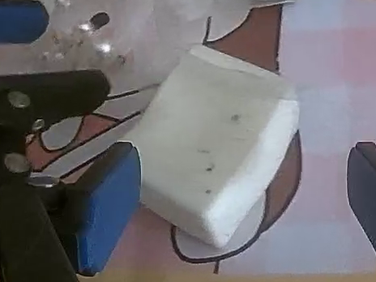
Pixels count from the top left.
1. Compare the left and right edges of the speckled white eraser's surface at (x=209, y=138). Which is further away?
the left edge
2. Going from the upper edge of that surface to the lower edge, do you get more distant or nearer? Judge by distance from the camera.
nearer
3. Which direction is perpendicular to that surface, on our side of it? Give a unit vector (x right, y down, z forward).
x=-0.23, y=-0.44, z=-0.87
